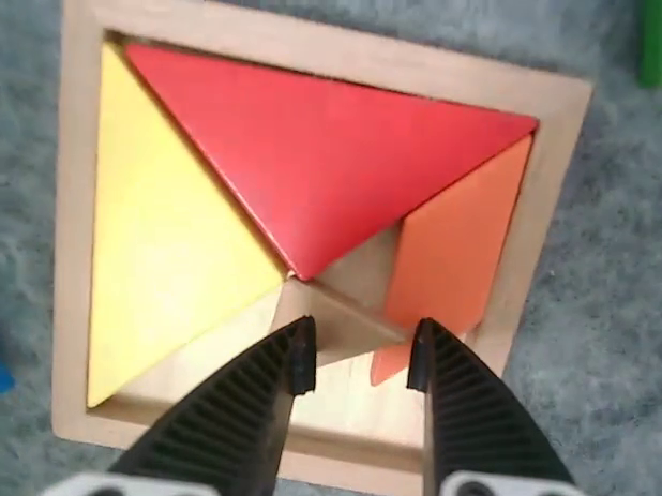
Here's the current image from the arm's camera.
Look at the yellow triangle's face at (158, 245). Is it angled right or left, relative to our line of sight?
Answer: left
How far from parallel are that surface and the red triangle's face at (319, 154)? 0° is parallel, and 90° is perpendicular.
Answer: 2°
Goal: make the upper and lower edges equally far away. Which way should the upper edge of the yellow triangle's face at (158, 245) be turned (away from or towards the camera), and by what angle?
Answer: turn it away from the camera by 15°
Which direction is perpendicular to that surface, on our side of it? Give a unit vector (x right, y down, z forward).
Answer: [-0.10, 0.24, -0.96]
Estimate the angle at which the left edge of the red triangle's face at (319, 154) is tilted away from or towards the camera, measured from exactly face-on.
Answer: away by 6°
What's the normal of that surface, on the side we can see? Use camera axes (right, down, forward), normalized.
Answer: [-0.08, 0.24, -0.97]
